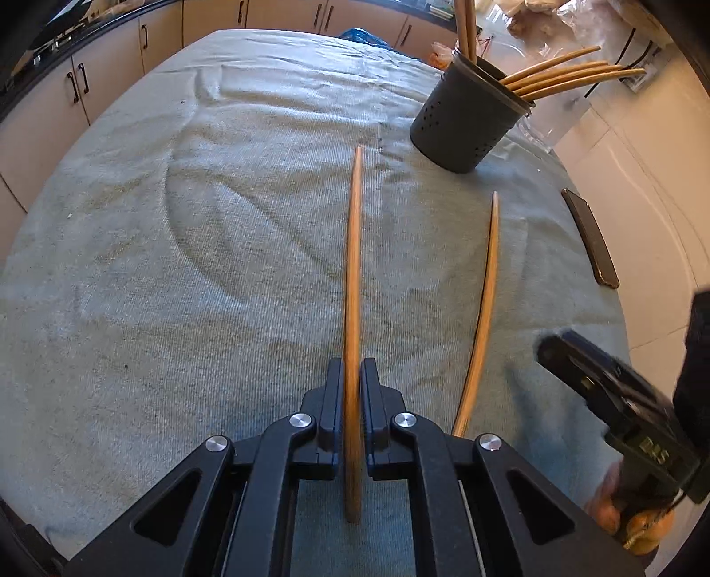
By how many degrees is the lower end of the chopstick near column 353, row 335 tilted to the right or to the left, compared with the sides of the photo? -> 0 deg
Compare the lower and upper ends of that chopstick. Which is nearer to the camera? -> The lower end
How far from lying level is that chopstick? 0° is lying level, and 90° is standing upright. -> 2 deg
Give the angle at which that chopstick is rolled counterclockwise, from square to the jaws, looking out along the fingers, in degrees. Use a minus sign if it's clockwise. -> -1
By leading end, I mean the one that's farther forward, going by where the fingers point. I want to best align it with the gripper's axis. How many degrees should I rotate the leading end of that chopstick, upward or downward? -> Turn it downward by 50 deg
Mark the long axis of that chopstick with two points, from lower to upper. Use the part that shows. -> column 351, row 523 and column 354, row 144
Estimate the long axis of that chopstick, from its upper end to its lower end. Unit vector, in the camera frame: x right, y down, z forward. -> [0.00, 0.90, -0.43]
